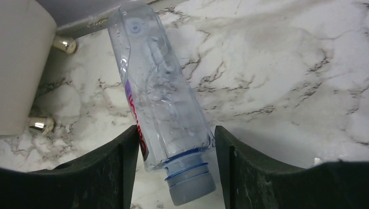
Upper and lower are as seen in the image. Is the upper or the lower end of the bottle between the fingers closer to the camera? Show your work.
Ends: upper column 125, row 2; lower column 195, row 199
Axis, lower to upper (right, down, forward): [-0.35, -0.87, 0.35]
Result: the lower end
